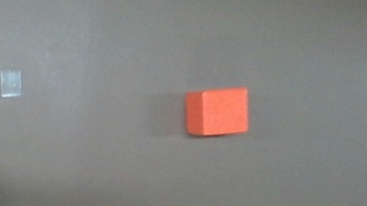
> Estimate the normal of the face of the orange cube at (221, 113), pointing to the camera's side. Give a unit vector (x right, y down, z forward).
x=0.33, y=-0.04, z=-0.94
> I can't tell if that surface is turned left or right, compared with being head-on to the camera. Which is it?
Right
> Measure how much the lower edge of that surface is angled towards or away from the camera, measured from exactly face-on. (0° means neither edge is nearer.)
1° towards
